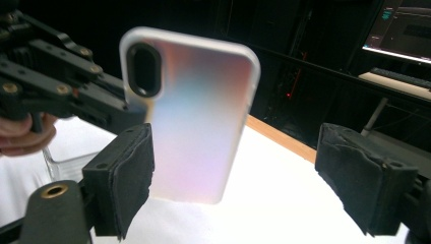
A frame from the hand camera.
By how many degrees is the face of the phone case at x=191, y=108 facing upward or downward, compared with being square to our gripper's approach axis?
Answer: Down by 15 degrees.
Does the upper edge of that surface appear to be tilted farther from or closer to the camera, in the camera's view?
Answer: Closer.
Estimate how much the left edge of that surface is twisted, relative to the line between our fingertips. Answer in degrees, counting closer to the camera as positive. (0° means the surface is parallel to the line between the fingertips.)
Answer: -4
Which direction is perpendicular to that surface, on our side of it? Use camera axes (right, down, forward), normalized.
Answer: (-0.06, 0.54, -0.84)
